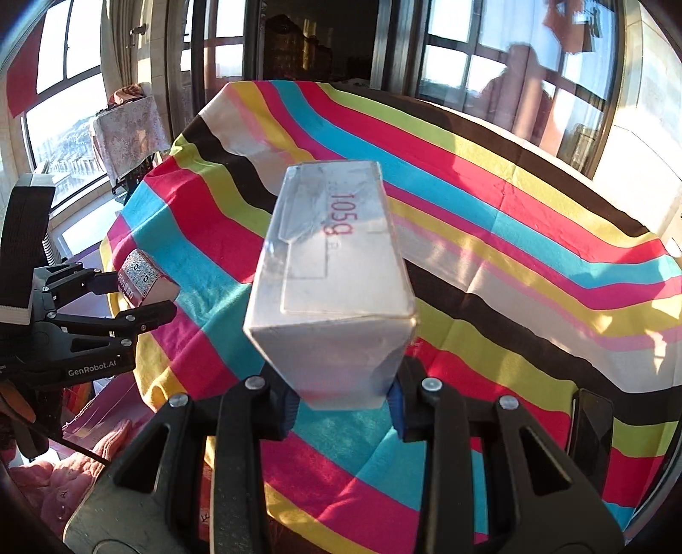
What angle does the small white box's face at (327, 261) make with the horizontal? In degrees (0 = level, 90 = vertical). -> 13°
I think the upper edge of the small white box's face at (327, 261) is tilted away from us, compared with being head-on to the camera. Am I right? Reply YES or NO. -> YES
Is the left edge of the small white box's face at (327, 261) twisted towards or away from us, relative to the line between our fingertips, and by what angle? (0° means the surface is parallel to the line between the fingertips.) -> 3° away from us
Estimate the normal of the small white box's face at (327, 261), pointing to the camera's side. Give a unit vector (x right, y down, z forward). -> (-0.06, -0.57, -0.82)
